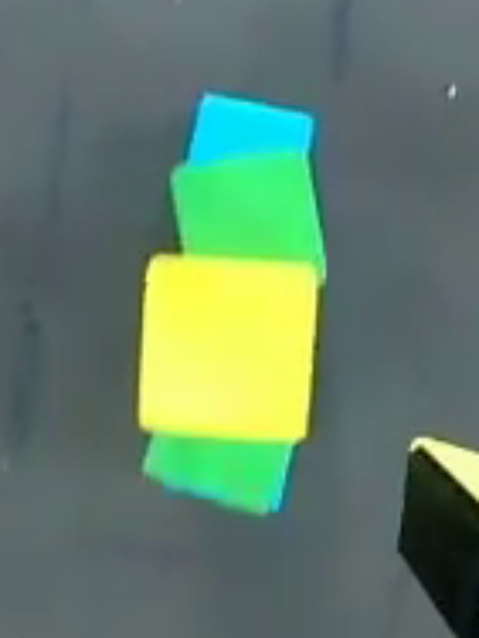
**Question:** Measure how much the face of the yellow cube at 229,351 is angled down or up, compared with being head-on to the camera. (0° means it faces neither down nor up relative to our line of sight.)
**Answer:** 7° down

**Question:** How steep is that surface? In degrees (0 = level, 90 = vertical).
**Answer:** 0°

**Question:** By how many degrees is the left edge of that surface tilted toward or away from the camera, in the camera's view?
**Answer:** 6° away

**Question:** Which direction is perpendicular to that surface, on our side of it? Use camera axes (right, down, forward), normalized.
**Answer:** [-0.08, 0.08, -0.99]

